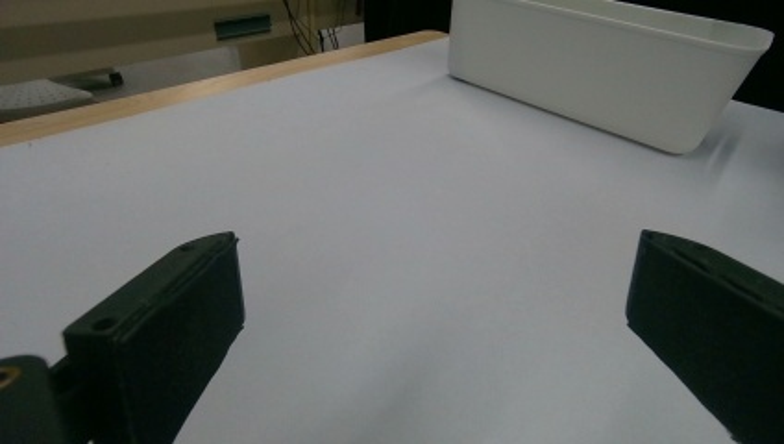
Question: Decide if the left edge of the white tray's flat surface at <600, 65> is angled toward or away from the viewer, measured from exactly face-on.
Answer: away

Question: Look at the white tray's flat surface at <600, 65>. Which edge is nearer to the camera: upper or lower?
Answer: upper

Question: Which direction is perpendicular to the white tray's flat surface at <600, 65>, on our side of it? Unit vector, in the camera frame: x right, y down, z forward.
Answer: [-0.66, 0.49, -0.57]

